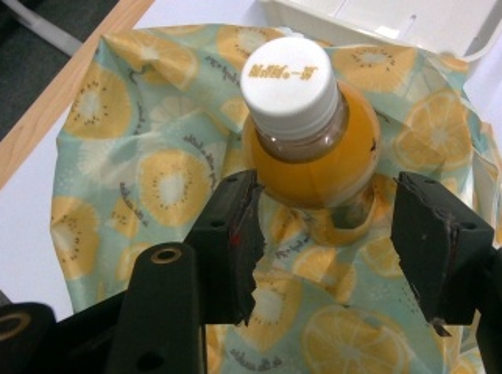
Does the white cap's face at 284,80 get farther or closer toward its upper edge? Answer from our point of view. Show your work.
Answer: Normal (right, down, forward): [-0.32, -0.26, -0.91]
Result: Farther.
